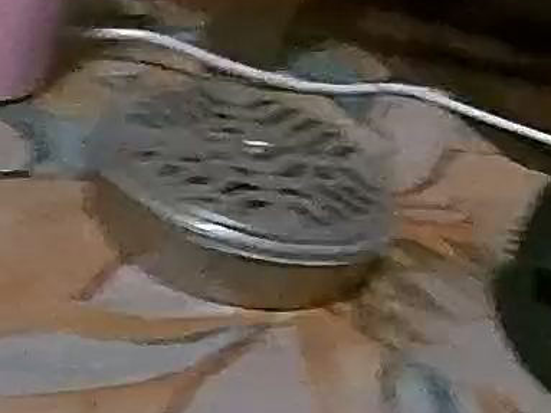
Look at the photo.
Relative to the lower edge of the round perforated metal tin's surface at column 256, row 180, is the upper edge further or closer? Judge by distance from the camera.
further
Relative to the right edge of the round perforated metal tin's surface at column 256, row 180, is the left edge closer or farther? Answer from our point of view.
closer
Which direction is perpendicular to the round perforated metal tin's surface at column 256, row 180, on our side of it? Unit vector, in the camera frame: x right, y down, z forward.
[0.33, -0.79, -0.52]
